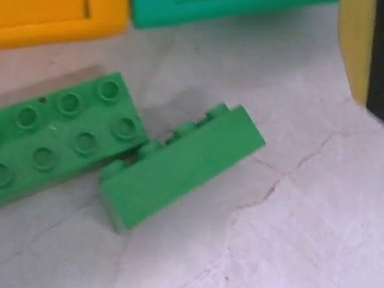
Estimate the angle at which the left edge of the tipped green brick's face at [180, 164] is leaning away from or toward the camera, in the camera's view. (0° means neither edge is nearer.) Toward the camera by 14°.
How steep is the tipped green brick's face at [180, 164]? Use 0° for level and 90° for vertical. 2°.
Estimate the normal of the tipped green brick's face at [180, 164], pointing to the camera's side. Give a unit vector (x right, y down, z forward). x=0.26, y=-0.21, z=-0.94
